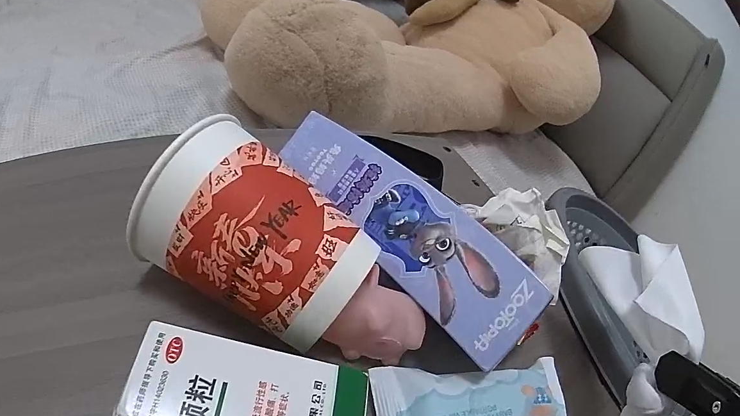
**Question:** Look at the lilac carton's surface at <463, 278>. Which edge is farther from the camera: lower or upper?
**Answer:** Upper.

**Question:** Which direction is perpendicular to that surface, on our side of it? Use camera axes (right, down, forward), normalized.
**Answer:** (-0.27, -0.31, -0.91)

